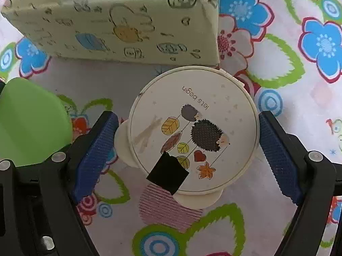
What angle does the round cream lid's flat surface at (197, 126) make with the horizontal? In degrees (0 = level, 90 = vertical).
3 deg
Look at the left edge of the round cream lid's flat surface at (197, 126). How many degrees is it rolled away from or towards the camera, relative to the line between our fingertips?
1 deg away
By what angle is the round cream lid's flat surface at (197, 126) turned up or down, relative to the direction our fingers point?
36 deg up
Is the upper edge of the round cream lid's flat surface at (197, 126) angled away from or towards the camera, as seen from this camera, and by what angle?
2 deg away
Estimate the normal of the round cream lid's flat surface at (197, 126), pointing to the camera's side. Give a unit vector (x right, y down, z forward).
[-0.10, -0.03, -0.99]
